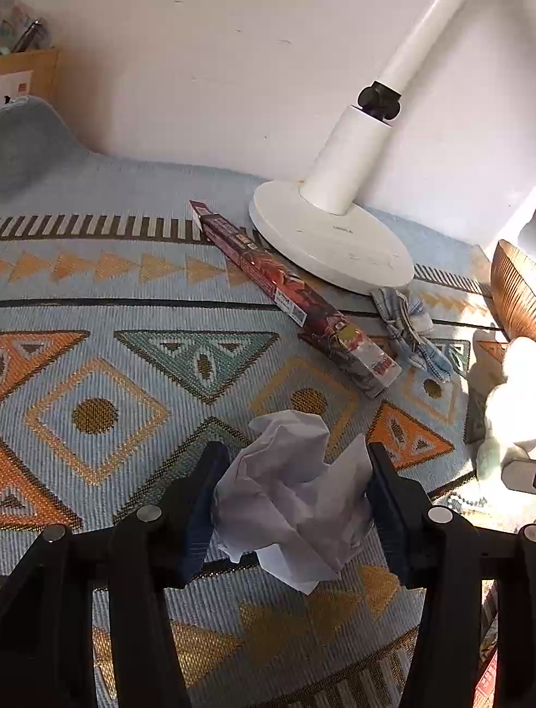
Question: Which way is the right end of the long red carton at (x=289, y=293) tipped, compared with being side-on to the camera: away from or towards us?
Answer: Towards

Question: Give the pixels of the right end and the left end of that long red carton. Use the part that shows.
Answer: (x=387, y=387) and (x=188, y=203)

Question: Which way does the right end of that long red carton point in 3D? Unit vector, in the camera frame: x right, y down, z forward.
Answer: x=0.67, y=0.69, z=-0.26

